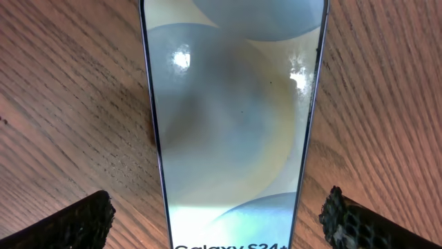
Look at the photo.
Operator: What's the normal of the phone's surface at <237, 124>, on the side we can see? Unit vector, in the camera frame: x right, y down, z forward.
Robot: [0.02, 0.31, -0.95]
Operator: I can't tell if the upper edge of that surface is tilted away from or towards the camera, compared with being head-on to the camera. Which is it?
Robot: Towards.
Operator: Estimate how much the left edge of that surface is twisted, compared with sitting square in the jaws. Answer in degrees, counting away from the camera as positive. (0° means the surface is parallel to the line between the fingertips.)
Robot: -1
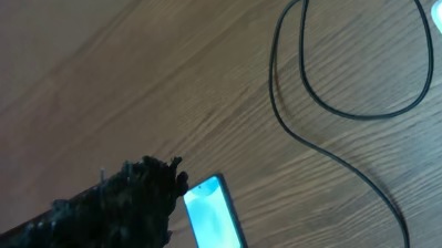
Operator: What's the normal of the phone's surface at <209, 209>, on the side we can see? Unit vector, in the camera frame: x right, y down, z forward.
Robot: [-0.68, 0.04, -0.74]
